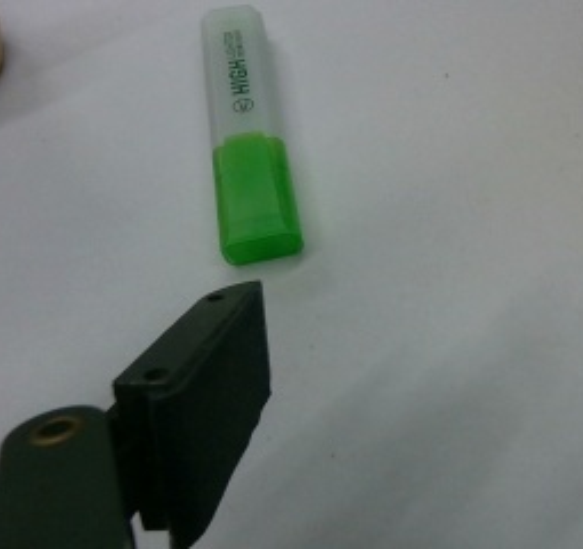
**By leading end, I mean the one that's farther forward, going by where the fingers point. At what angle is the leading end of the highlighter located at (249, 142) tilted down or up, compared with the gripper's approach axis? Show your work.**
Ends: upper (234, 7); lower (262, 261)
Axis, lower to upper (right, down, forward): [-0.12, -0.83, 0.54]
Fingers: [0.21, -0.32, 0.92]
Result: 41 deg up.

